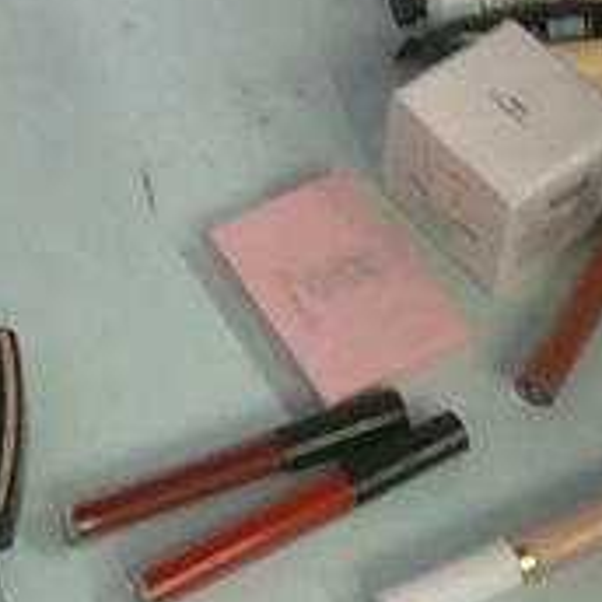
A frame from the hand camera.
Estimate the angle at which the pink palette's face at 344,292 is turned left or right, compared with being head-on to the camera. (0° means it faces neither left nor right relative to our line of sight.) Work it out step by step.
Normal (right, down, forward): (0.01, -0.55, -0.84)
Result: 2° right.
